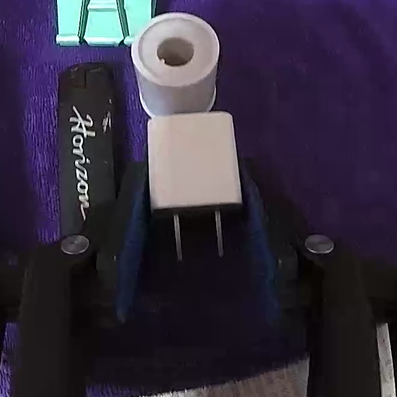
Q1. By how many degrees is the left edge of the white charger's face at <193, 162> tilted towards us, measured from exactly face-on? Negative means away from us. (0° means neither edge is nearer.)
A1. 1

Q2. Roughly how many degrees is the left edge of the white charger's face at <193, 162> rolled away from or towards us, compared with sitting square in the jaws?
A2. 0 degrees

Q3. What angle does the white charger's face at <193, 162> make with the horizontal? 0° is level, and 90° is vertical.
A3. 2 degrees

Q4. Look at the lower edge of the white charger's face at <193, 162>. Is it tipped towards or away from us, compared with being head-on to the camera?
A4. towards

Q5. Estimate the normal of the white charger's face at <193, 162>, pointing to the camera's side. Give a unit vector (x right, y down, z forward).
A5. [0.02, -0.22, -0.98]

